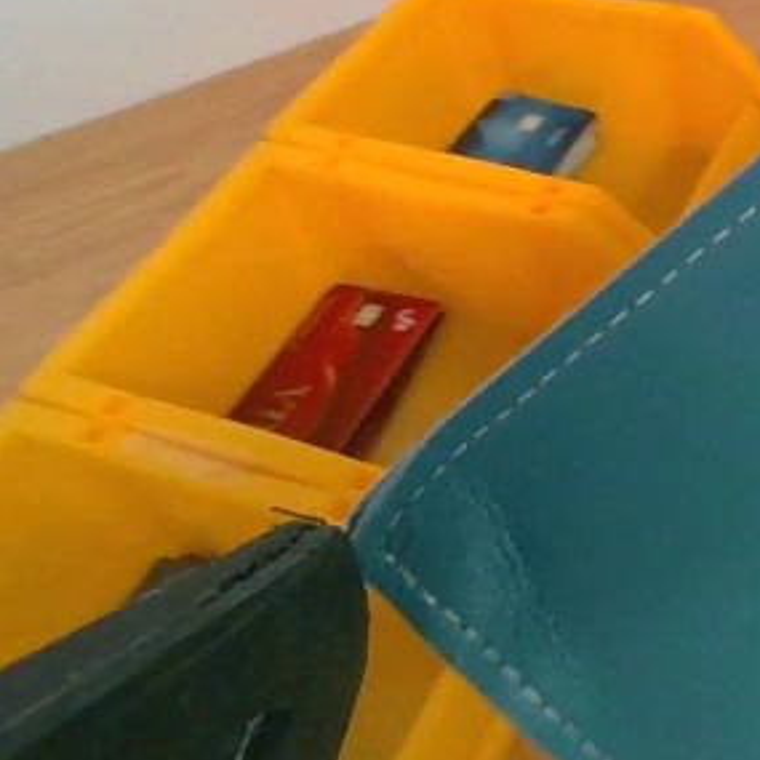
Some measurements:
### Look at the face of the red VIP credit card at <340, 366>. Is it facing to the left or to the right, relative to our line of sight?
Left

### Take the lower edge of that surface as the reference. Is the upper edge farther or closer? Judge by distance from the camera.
Farther

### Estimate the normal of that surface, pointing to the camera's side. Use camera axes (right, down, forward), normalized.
(-0.33, -0.57, -0.75)

